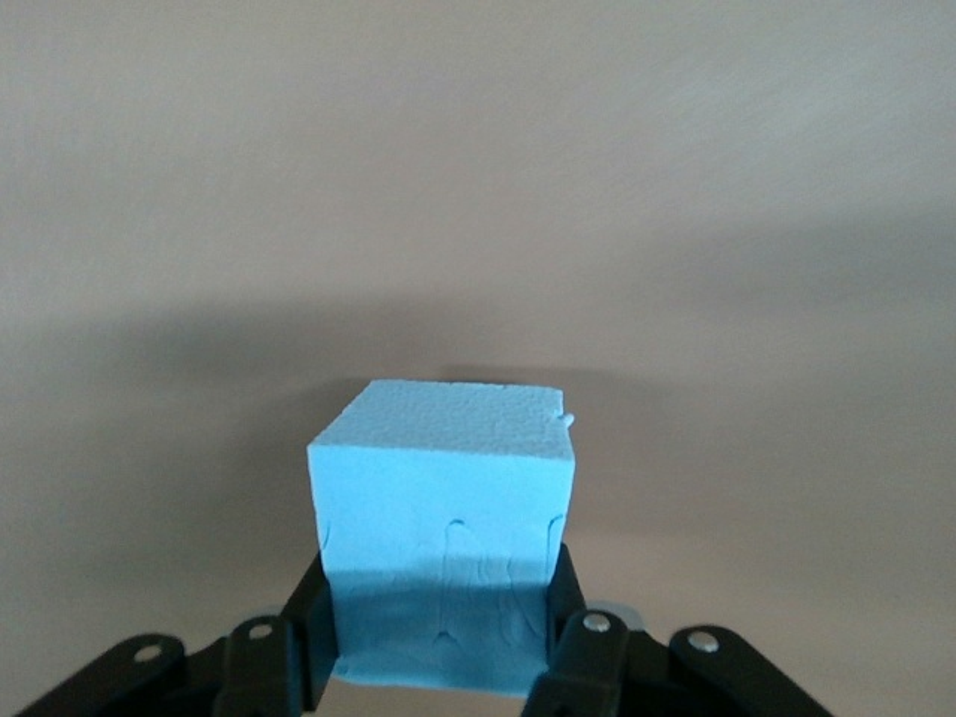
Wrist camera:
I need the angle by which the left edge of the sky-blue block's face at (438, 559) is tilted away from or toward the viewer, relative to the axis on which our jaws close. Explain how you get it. Normal (right, down, forward): x=-0.06, y=0.26, z=-0.96
Line between the fingertips: x=1.00, y=-0.01, z=0.00
Result: 4 degrees away.
